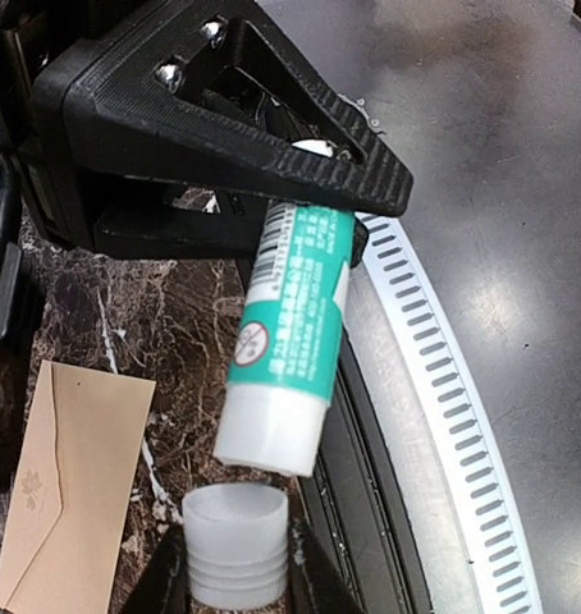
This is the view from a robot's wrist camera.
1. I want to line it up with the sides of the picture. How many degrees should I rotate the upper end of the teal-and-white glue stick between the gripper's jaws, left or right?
turn it left by 10 deg
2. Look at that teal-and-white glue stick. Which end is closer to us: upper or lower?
the lower end
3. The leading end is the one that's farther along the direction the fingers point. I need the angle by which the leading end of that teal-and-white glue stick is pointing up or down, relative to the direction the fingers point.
up by 46 deg
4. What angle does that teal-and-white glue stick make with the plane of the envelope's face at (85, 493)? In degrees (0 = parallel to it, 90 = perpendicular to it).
1 deg
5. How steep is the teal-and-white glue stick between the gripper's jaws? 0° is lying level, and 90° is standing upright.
1 deg
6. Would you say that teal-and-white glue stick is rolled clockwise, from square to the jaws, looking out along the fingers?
yes
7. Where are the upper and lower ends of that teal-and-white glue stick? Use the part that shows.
(310, 204) and (261, 471)
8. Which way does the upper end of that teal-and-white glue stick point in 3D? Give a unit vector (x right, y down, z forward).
[0.16, -0.92, 0.36]
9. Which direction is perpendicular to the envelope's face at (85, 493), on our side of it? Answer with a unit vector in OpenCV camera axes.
[-0.14, -0.37, -0.92]
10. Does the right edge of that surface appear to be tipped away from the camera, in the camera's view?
no
